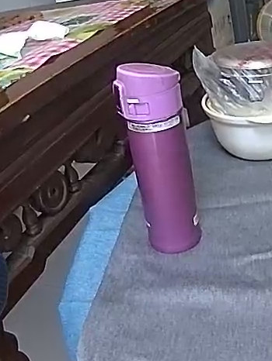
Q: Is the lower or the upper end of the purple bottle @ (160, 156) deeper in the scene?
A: Lower
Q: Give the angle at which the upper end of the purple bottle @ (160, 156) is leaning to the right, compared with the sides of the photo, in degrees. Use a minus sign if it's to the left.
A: -10
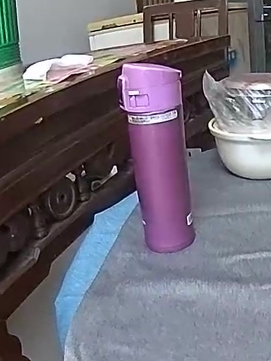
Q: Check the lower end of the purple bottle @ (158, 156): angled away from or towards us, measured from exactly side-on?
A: Away
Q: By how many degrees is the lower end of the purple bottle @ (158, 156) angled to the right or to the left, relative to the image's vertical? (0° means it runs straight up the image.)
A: Right by 7°
